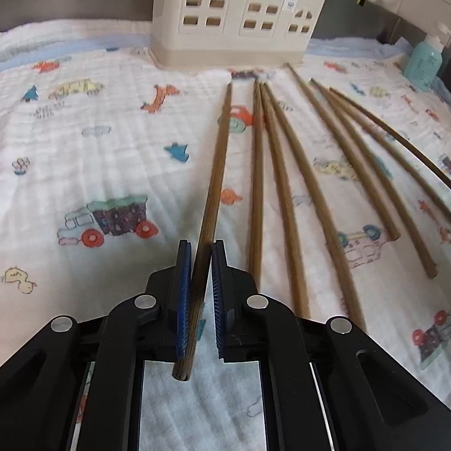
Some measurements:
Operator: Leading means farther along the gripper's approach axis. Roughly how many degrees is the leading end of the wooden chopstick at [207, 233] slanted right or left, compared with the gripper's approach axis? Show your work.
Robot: Ends: upper [229, 82]; lower [182, 380]
Axis, lower to upper (right, down, forward): [0.09, -0.83, 0.55]
Fingers: [-0.09, -0.42, 0.90]
Result: right by 10°
